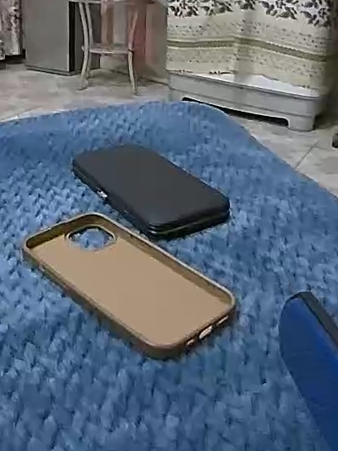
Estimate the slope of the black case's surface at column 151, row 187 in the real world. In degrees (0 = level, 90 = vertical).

1°

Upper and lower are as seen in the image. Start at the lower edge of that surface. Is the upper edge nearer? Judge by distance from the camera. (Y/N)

N

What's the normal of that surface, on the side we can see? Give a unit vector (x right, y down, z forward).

(0.06, -0.85, -0.52)

